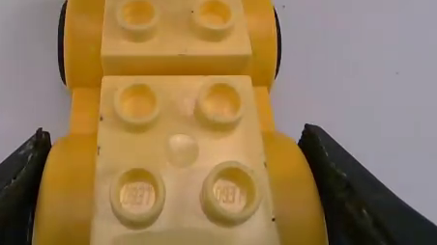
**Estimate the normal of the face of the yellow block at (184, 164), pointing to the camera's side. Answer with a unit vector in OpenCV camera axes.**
x=0.20, y=-0.34, z=-0.92

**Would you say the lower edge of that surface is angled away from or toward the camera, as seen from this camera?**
toward

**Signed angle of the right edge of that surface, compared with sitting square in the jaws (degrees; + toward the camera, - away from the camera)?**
-4

